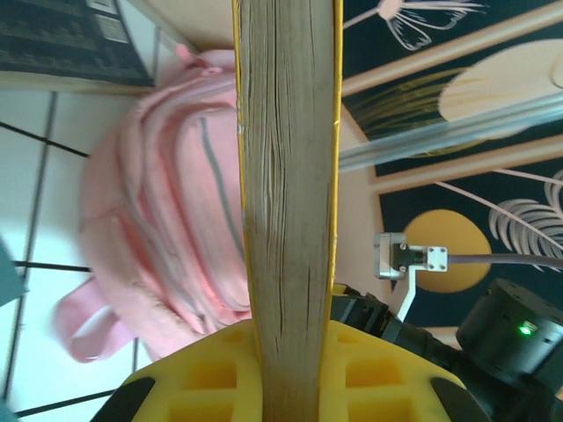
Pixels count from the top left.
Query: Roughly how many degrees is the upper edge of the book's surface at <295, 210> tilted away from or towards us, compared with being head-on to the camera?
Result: 8° towards.
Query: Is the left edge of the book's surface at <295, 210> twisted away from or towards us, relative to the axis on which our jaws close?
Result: Away.
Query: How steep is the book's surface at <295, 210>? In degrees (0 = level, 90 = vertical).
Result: 75°.
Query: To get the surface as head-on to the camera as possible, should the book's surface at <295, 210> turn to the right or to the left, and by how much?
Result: Turn it 10° right.
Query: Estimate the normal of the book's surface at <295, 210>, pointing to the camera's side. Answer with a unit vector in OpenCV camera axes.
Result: [-0.21, 0.15, -0.97]
